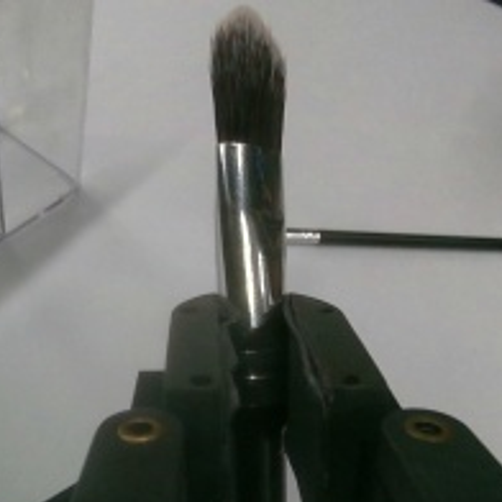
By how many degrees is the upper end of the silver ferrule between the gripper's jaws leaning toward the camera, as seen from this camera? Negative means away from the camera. 0
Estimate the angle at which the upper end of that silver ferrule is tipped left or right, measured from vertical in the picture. Left by 1°.
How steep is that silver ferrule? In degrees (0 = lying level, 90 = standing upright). 41°.
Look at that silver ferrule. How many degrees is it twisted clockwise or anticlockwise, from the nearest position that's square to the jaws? Anticlockwise by 2°.
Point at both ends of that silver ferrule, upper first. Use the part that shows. (251, 142) and (255, 326)
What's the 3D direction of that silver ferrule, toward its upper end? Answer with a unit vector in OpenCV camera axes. x=-0.03, y=-1.00, z=-0.03
